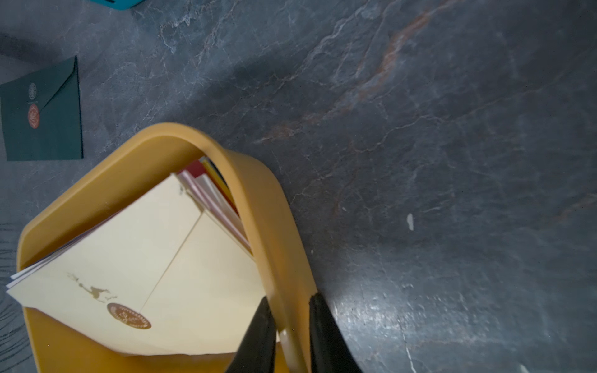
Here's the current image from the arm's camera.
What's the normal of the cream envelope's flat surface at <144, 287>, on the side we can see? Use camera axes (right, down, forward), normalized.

(-0.14, 0.48, -0.86)

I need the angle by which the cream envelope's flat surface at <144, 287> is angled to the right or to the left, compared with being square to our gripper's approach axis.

9° left

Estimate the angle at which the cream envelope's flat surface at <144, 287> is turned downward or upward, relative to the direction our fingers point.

3° down

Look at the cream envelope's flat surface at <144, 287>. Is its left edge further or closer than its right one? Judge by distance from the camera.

Further

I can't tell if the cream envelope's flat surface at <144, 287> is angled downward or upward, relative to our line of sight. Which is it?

Down

